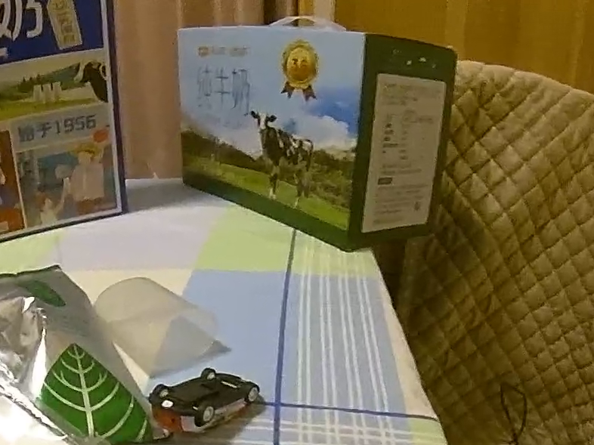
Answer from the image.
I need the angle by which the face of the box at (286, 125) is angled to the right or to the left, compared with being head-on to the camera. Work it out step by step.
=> Normal (right, down, forward): x=-0.75, y=0.16, z=-0.64
Result: to the left by 49 degrees
